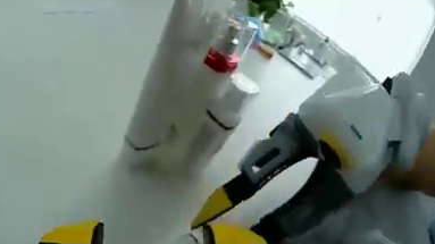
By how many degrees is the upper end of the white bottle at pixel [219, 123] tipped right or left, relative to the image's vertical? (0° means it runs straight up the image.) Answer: right by 34°
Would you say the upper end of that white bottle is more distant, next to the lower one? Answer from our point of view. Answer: no
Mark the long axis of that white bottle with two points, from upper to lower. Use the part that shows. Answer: [248, 77] and [188, 168]
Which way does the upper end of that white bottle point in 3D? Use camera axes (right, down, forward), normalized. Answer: (0.48, -0.72, -0.51)
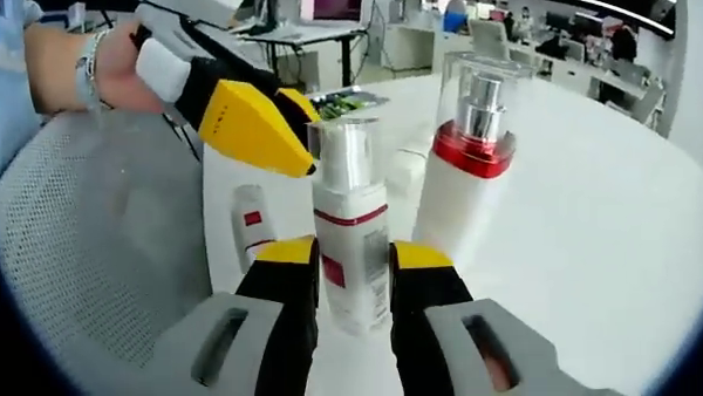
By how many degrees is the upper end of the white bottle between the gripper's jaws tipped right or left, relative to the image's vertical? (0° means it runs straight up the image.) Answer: left by 6°
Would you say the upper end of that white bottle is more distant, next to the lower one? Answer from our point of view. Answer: no
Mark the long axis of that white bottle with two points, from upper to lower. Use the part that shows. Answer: [342, 119] and [363, 334]
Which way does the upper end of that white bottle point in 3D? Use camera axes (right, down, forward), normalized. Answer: (-0.08, -0.93, -0.36)
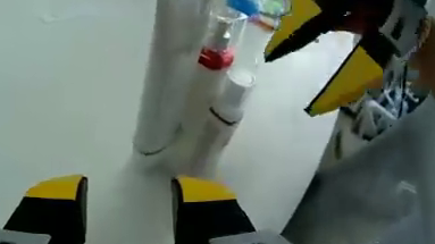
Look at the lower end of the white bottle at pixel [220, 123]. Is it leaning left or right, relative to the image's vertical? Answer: left
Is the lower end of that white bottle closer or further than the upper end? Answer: further
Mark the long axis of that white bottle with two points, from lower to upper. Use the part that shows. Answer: [195, 176] and [242, 69]
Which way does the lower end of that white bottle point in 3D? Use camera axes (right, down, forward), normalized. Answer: (-0.30, 0.71, 0.63)
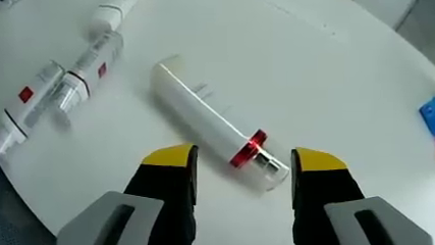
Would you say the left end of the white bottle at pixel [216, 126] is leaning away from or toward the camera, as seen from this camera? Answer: away from the camera
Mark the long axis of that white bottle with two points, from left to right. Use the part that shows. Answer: [156, 65] and [282, 180]
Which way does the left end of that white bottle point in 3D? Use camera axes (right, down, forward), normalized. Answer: (-0.72, -0.67, 0.15)
